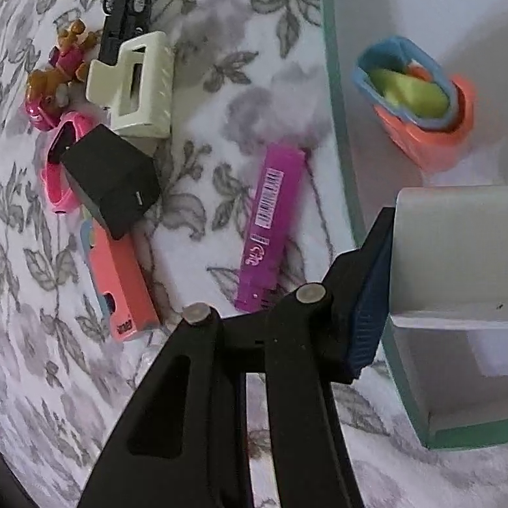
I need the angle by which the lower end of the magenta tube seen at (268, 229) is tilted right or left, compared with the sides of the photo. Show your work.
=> Ends: lower (253, 315); upper (290, 144)
Result: Left by 12°.
